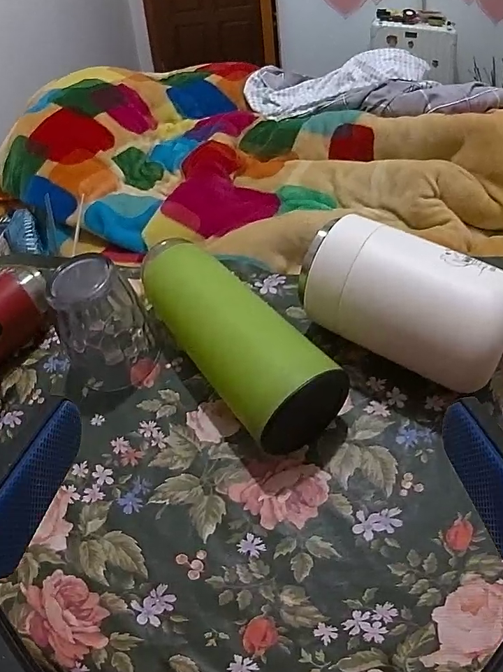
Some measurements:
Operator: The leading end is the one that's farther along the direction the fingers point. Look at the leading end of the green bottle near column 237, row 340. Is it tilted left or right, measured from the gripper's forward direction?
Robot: Left
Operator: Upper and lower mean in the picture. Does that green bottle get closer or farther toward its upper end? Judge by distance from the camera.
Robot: Farther
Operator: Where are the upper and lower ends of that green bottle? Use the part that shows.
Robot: column 156, row 244 and column 320, row 433
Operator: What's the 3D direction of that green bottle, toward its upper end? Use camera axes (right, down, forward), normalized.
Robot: [-0.55, -0.60, 0.58]
